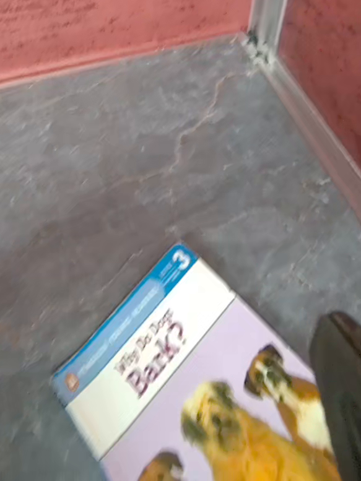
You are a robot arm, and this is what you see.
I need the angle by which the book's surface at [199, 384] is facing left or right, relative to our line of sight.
1° left
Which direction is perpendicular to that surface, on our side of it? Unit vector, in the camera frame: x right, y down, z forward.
[-0.05, -0.33, -0.94]
